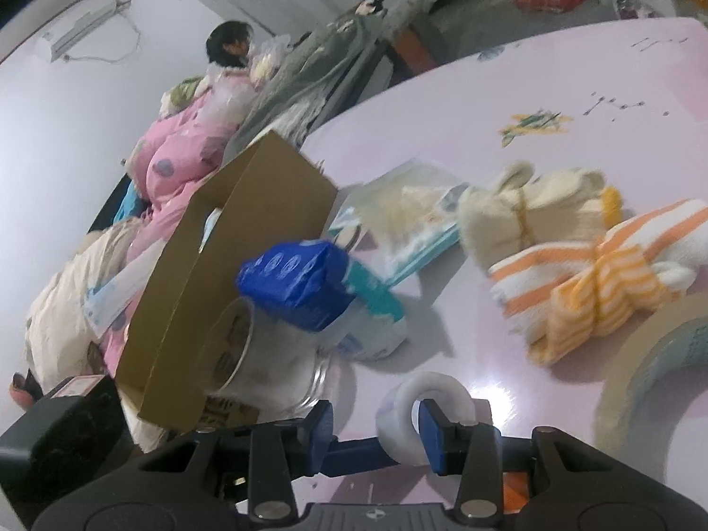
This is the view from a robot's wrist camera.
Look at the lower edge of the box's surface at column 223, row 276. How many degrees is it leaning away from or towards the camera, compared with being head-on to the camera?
towards by 8°
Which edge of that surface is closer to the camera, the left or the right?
left
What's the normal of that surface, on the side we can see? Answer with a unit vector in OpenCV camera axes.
[0.74, -0.13, -0.66]
